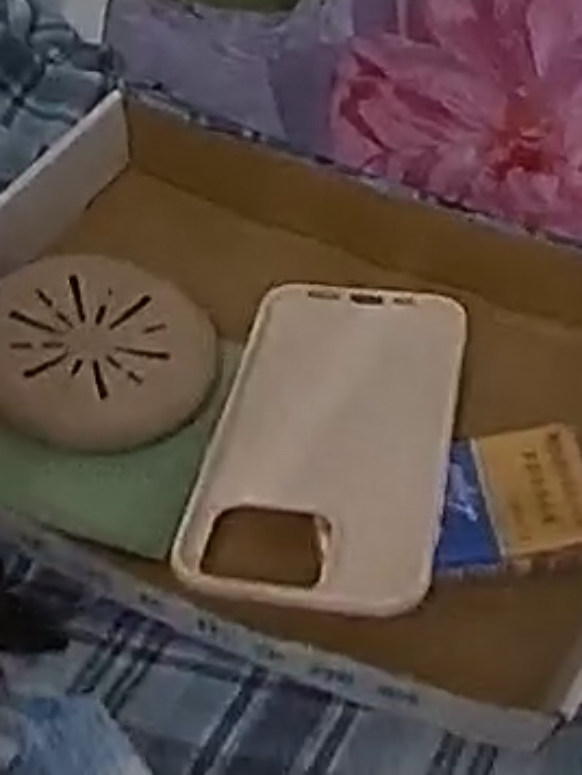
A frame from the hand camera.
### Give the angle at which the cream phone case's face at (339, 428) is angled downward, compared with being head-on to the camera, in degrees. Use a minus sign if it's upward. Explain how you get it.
Normal (right, down, forward): [-0.09, -0.64, -0.76]
Result: -38

